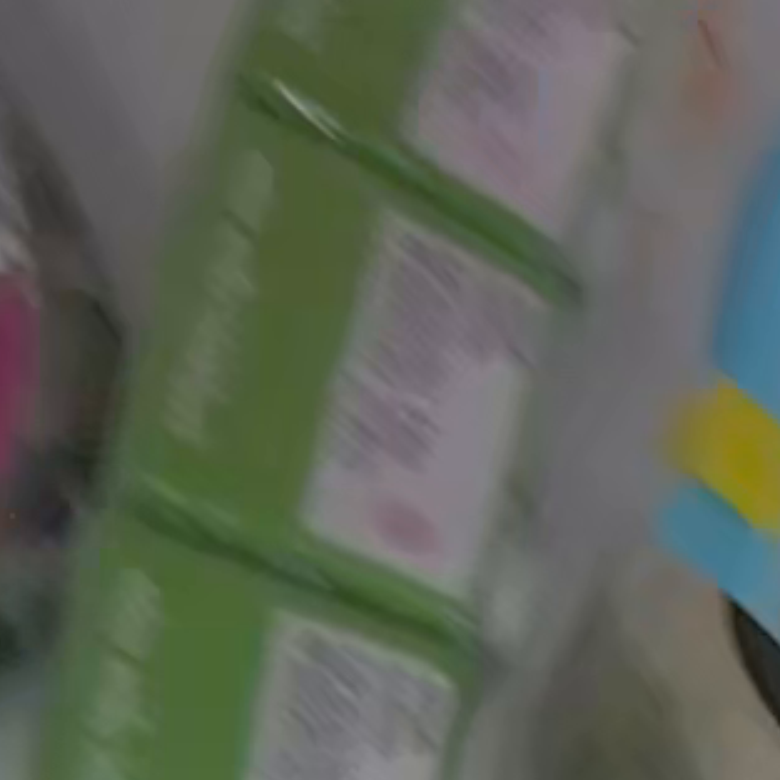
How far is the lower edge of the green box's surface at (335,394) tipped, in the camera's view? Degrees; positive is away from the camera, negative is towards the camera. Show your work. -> Normal (right, down, forward): x=0.17, y=-0.41, z=-0.89
Result: -24
